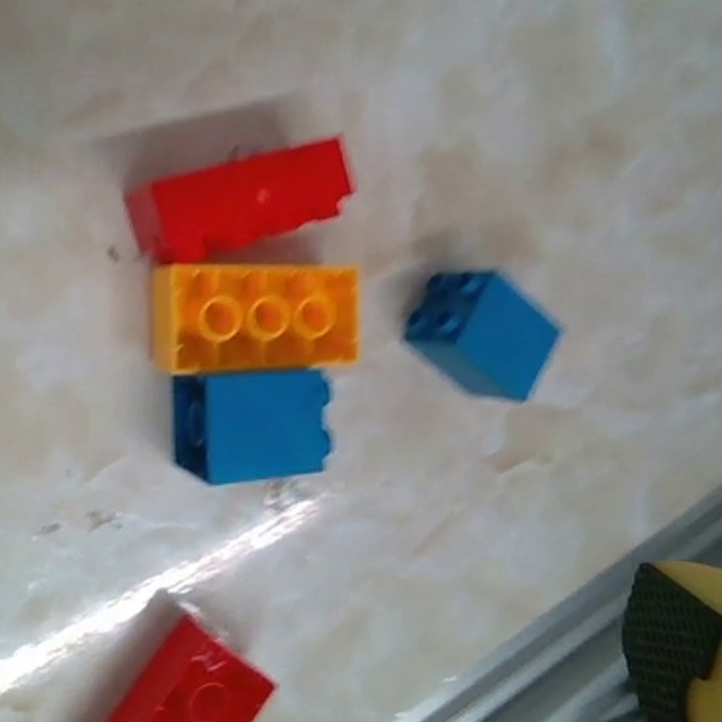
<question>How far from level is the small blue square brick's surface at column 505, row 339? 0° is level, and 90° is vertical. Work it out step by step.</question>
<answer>Normal (right, down, forward): x=0.52, y=0.06, z=-0.85
Up: x=0.53, y=0.06, z=-0.85
Result: 0°.</answer>
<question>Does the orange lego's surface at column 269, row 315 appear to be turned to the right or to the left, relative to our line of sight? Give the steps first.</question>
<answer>Normal (right, down, forward): x=0.49, y=0.09, z=-0.87
Result: To the right.</answer>
